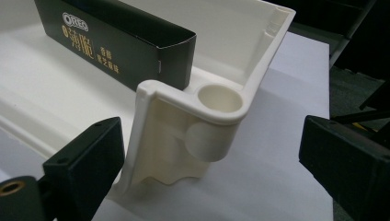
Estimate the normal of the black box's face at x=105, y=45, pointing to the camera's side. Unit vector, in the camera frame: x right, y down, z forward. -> (-0.57, 0.48, -0.67)
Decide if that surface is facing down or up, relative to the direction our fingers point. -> down
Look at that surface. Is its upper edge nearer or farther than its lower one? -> nearer
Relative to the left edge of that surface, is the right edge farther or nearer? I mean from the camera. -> nearer
